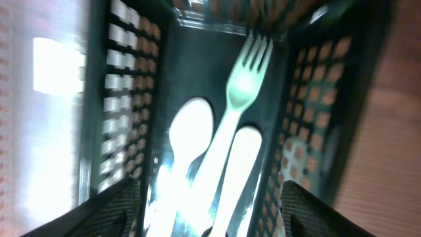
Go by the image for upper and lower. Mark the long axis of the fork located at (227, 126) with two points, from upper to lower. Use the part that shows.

(263, 36) and (191, 217)

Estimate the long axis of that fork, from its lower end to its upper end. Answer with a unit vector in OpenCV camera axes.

[0.35, -0.92, -0.18]

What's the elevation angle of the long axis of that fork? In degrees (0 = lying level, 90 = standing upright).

1°

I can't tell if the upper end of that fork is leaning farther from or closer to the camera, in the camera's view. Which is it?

closer to the camera

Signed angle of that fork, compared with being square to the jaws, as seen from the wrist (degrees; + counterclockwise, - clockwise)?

-20

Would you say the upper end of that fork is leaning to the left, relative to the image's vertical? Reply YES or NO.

NO

